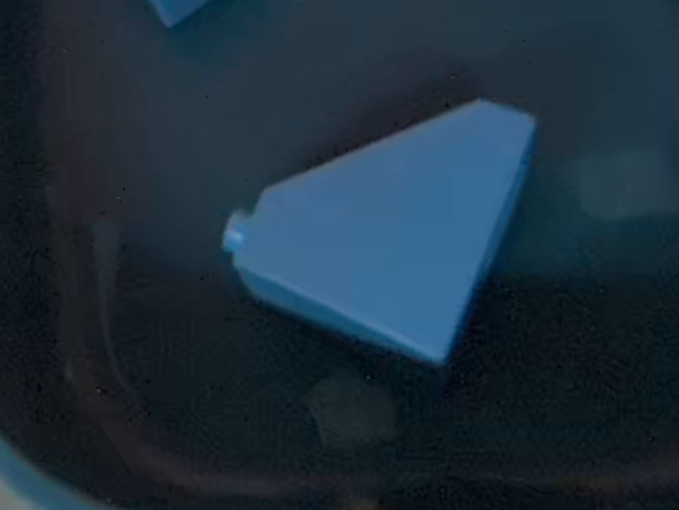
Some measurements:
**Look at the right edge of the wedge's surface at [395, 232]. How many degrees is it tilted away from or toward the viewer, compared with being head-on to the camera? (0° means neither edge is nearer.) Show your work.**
Normal (right, down, forward): [-0.04, -0.26, -0.97]
Result: 0°.

